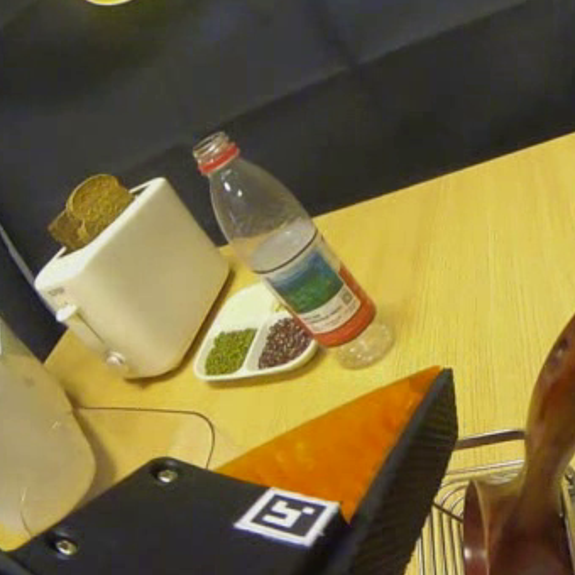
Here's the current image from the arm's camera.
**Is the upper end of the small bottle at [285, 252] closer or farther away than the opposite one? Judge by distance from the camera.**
closer

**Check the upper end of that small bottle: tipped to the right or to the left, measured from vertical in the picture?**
left

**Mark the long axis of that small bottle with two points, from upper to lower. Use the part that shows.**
[204, 139] and [380, 357]

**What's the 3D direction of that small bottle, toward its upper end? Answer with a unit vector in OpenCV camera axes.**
[-0.59, -0.75, -0.31]

